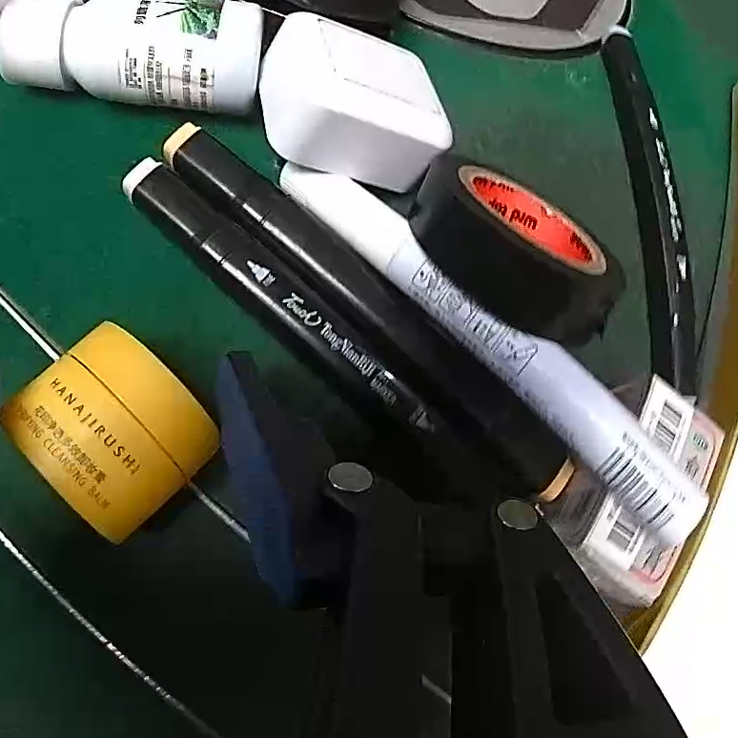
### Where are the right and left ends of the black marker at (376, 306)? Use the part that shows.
(566, 485) and (169, 136)

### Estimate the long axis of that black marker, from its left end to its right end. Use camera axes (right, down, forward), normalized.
(0.75, 0.66, 0.04)

